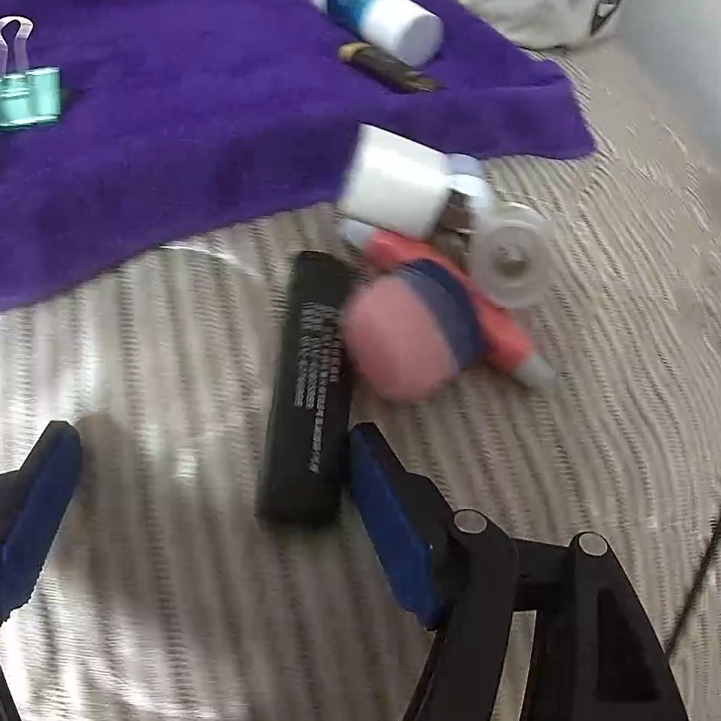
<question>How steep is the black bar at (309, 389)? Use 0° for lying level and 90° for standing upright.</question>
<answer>1°.</answer>
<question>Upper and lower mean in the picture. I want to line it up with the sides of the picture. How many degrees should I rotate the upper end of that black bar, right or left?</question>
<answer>Turn it left by 5°.</answer>
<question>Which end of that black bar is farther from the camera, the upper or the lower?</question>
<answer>Upper.</answer>
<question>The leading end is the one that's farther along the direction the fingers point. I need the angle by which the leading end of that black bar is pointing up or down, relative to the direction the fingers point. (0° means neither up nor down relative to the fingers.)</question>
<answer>Up by 46°.</answer>
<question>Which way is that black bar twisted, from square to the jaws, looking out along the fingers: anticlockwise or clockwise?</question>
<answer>Clockwise.</answer>
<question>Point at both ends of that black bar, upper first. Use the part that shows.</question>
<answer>(317, 251) and (295, 526)</answer>
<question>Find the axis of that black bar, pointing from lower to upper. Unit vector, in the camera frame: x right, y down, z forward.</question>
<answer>[0.01, -0.91, 0.41]</answer>
